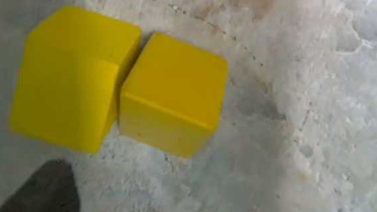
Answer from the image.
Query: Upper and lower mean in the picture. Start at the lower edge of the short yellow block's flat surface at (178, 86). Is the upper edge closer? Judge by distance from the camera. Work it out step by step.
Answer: Normal (right, down, forward): [0.27, -0.71, -0.65]
Result: no
